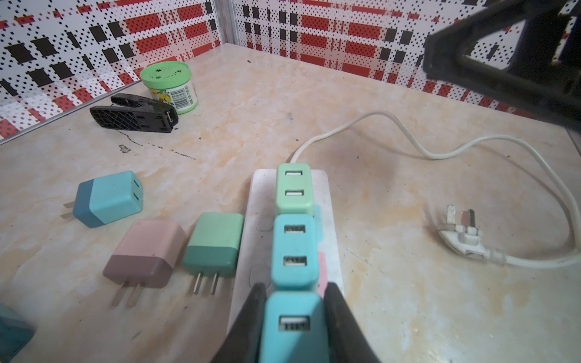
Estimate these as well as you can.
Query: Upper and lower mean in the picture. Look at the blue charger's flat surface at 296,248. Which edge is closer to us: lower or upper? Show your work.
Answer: Normal (right, down, forward): x=-0.01, y=-0.67, z=-0.74
Result: The lower edge.
